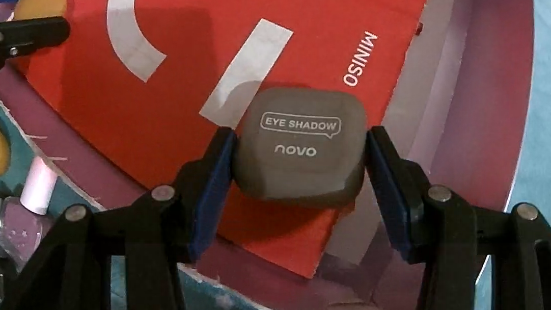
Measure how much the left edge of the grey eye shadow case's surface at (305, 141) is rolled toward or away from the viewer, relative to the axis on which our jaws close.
6 degrees away.

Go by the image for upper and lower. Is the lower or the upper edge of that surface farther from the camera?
Upper.

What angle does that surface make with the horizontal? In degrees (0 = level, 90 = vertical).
17 degrees.

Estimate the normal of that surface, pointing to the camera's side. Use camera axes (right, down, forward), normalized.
x=-0.16, y=-0.35, z=-0.92

